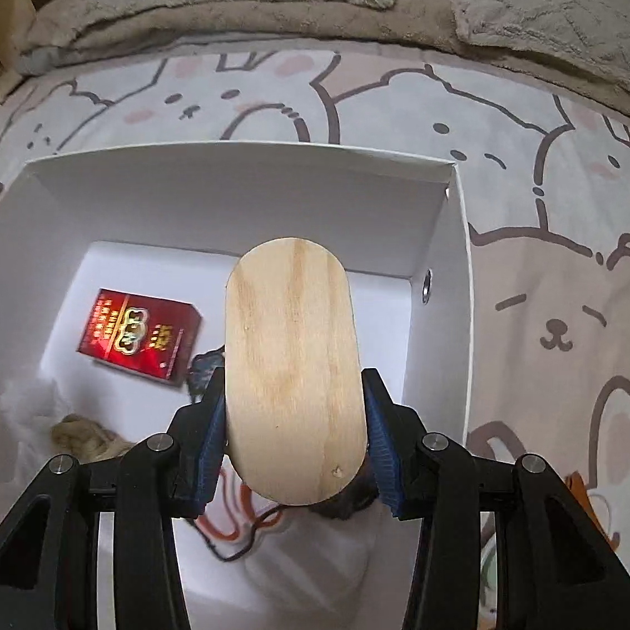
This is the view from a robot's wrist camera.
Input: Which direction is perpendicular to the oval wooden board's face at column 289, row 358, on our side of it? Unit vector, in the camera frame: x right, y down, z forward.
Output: [-0.01, -0.38, -0.93]
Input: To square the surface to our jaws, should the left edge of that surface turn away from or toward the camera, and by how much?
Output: Turn it 4 deg toward the camera.
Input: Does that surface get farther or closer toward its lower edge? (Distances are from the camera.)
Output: Closer.
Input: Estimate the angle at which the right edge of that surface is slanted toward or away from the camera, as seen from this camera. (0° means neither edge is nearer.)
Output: 5 deg toward the camera.
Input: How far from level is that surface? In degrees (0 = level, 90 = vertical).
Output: 2 deg.
